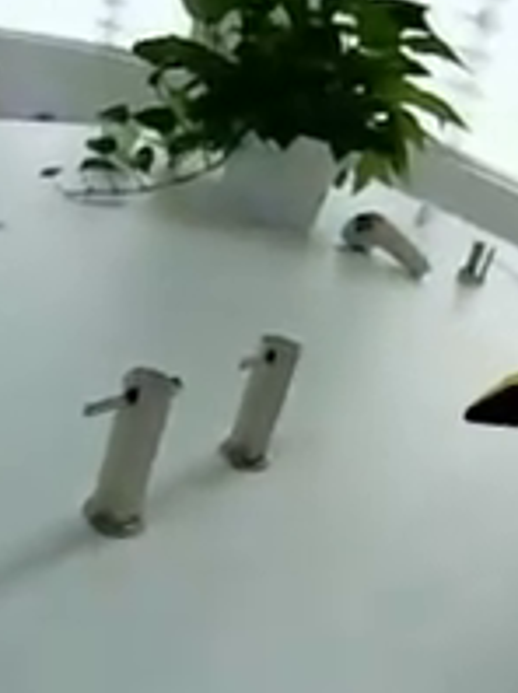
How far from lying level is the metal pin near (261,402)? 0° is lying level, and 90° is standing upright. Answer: 86 deg
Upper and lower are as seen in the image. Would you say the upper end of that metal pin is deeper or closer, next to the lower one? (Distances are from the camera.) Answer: Closer
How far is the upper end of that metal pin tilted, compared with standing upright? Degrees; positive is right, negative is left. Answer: -2
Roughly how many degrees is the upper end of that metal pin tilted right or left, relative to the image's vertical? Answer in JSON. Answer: {"direction": "right", "degrees": 17}
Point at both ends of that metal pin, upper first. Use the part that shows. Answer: (281,336) and (240,468)
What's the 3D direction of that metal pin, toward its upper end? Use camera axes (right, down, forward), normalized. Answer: x=0.28, y=-0.92, z=-0.28
